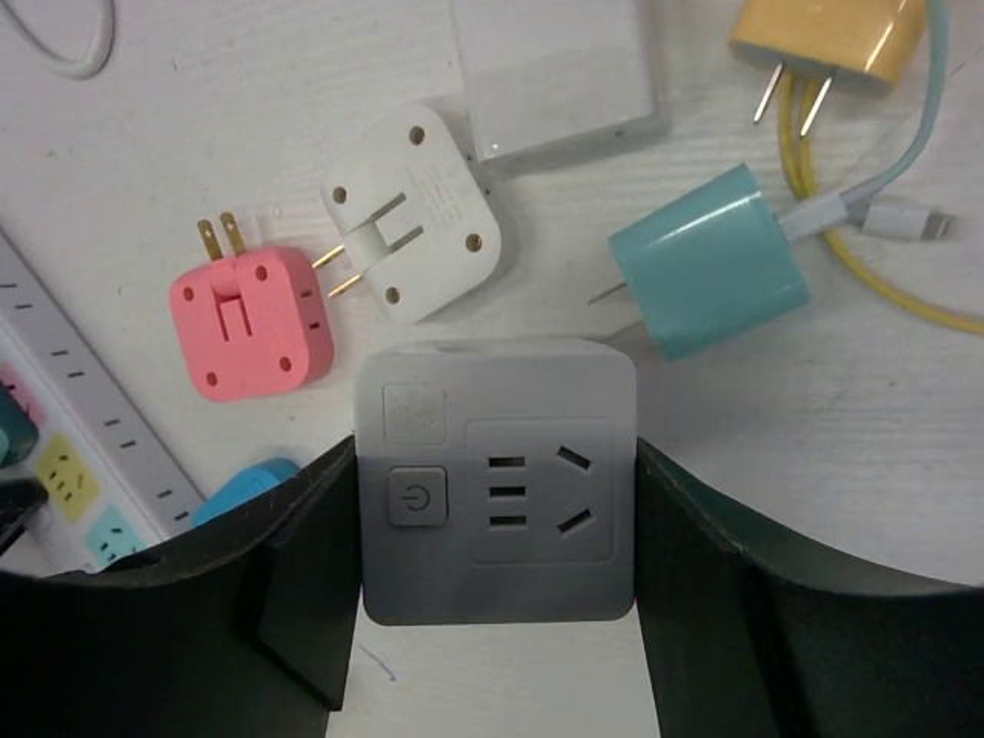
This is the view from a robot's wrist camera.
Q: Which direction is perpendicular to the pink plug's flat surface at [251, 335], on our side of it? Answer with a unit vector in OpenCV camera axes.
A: [-0.37, 0.19, -0.91]
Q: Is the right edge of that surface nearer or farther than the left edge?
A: Nearer.
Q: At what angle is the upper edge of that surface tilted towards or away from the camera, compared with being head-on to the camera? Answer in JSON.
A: {"direction": "towards", "degrees": 12}
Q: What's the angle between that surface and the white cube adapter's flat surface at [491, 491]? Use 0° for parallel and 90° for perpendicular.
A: 23°.
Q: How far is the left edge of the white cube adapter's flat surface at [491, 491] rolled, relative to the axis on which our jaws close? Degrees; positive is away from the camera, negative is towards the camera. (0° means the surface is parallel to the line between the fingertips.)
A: 0
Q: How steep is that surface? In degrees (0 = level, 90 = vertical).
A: 22°.
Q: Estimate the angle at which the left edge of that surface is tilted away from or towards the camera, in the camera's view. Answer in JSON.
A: {"direction": "away", "degrees": 1}
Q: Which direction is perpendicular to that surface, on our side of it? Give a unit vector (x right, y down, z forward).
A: [-0.01, 0.05, -1.00]
